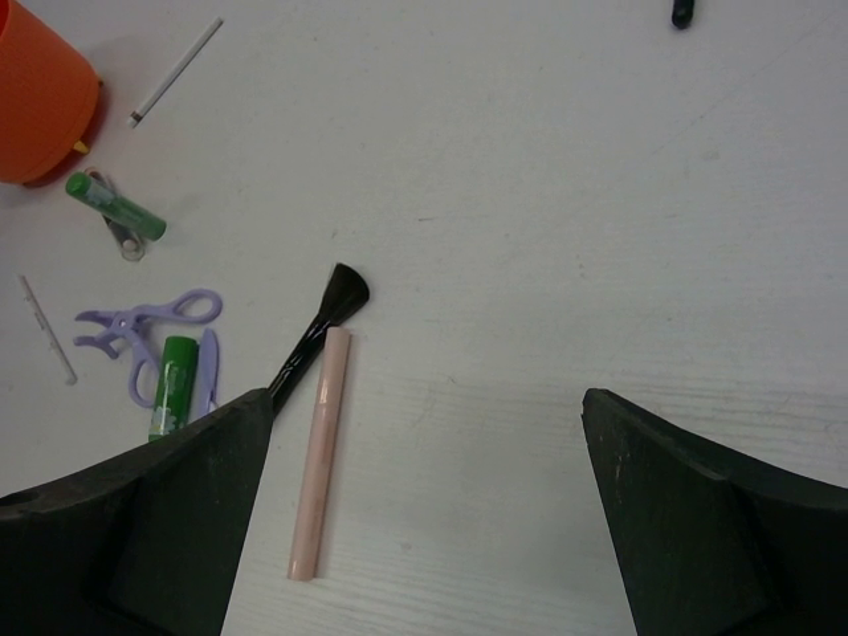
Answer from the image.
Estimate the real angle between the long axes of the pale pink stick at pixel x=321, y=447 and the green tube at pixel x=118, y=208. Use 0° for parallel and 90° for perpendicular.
89 deg
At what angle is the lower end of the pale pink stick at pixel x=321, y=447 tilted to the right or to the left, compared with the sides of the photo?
left by 9 deg
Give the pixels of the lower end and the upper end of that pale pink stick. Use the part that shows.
x=301, y=580 and x=339, y=327
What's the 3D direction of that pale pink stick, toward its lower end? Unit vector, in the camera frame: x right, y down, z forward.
[-0.10, 0.94, -0.31]
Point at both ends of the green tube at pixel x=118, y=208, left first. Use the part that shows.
x=68, y=179 and x=163, y=234
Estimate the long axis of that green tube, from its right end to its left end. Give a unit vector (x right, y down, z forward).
[-0.38, -0.34, -0.86]
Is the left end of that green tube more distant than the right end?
no
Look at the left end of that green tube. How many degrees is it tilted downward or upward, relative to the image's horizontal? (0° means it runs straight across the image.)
up by 30 deg
